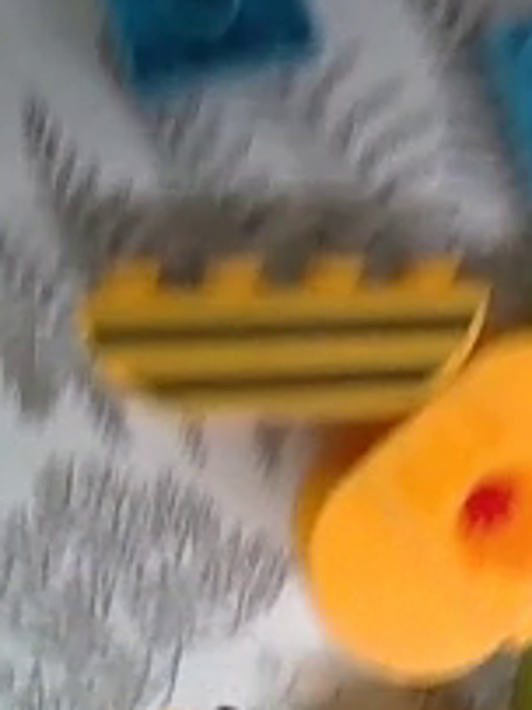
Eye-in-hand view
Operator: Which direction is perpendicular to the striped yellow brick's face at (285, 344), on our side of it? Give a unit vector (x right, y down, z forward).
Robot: x=0.05, y=0.08, z=-1.00
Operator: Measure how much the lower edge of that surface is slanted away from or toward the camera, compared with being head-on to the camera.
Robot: 4 degrees away from the camera
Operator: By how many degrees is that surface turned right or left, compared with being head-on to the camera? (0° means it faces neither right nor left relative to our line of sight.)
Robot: 3 degrees right
